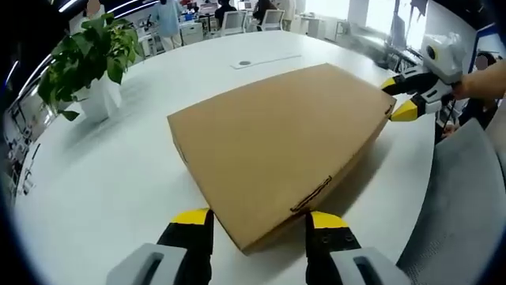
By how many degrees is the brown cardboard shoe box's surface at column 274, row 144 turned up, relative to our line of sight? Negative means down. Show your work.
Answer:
Normal (right, down, forward): x=-0.03, y=-0.68, z=-0.73
Result: 42
